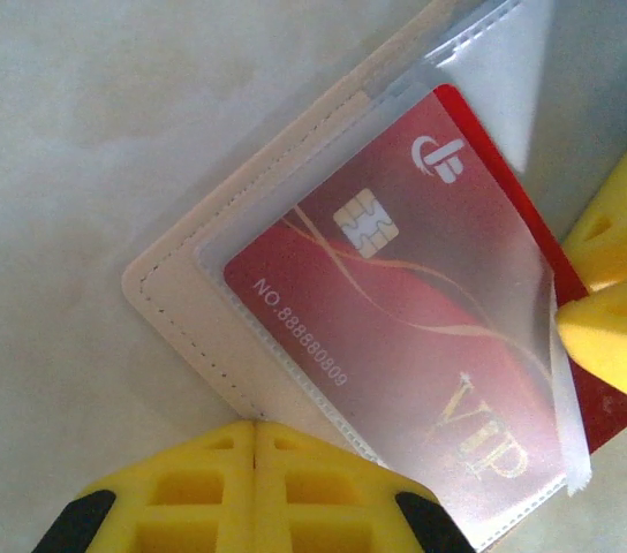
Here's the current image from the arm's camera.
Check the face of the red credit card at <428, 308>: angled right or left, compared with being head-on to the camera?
right
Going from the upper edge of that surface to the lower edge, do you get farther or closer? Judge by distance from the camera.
farther
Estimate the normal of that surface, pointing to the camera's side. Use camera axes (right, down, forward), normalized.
(0.30, 0.17, -0.94)
